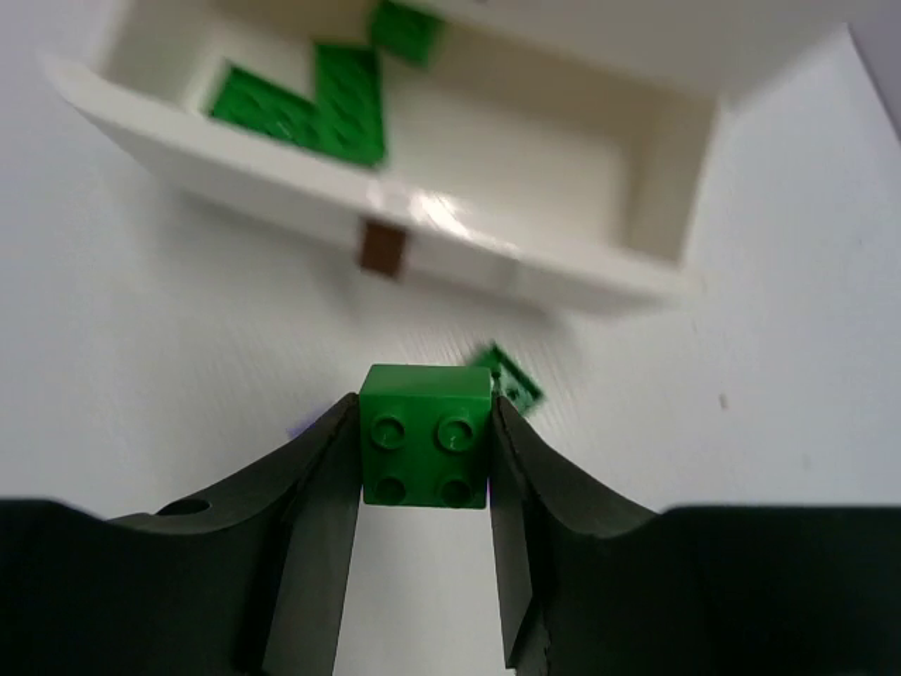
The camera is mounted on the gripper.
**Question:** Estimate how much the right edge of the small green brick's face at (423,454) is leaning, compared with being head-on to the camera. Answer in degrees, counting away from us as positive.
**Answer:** -3

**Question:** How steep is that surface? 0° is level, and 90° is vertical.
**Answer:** 24 degrees

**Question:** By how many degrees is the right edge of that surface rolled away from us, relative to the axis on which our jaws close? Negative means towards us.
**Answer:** 0

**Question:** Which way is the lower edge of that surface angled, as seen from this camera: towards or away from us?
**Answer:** away from us

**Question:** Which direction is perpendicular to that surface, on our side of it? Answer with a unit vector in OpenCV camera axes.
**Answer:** (0.00, 0.32, -0.95)

